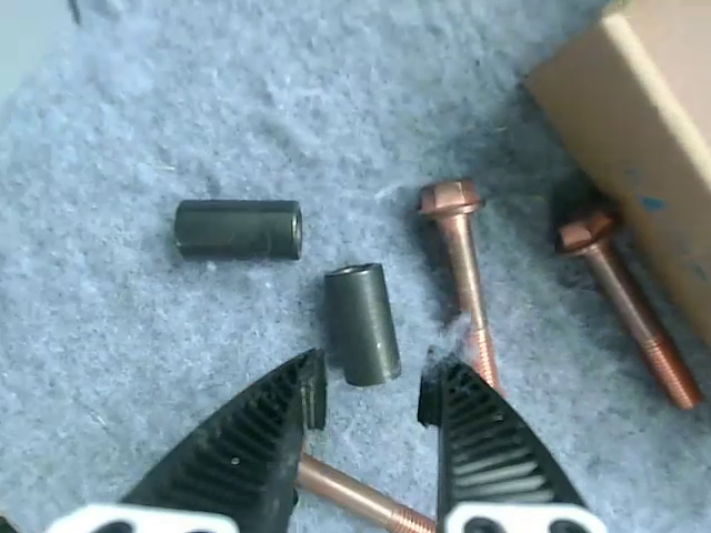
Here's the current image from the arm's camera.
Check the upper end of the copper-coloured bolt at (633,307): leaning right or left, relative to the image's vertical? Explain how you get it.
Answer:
Ends: upper (577,218); lower (694,407)
Result: left
